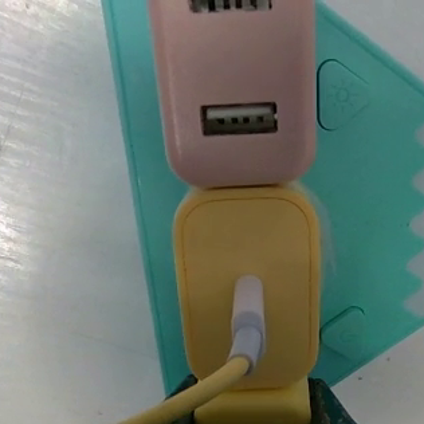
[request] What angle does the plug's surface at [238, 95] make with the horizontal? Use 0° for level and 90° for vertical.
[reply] 11 degrees.
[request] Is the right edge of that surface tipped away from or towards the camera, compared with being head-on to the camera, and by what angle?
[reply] 0 degrees.
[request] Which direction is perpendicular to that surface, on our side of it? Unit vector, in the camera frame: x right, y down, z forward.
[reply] (-0.04, 0.26, -0.97)
